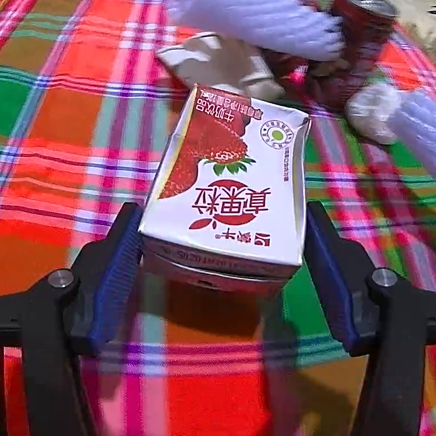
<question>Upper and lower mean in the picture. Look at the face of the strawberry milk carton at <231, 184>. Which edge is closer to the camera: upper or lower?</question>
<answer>lower</answer>
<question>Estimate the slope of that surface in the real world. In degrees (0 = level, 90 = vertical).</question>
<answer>4 deg</answer>
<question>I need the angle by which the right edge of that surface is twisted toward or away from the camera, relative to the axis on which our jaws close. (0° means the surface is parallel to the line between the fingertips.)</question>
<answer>8 deg away</answer>
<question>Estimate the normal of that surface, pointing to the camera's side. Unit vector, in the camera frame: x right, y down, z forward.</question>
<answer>[0.13, -0.51, -0.85]</answer>
